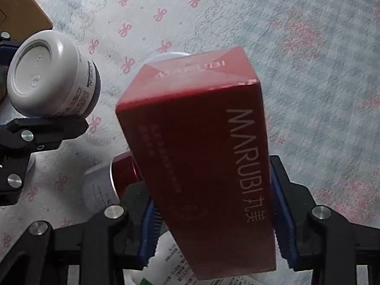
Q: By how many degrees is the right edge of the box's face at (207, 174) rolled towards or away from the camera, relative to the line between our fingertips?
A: Away from the camera by 2 deg
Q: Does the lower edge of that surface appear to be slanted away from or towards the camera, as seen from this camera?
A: Away from the camera
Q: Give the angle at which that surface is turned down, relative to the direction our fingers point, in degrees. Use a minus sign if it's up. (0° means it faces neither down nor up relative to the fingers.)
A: 8
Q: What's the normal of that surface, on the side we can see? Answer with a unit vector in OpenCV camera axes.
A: x=-0.05, y=0.55, z=-0.83
